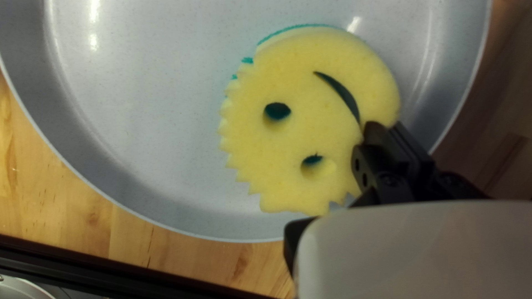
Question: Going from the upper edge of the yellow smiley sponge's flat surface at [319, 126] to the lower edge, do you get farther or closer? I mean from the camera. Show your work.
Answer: Normal (right, down, forward): [0.00, 0.39, -0.92]
Result: Farther

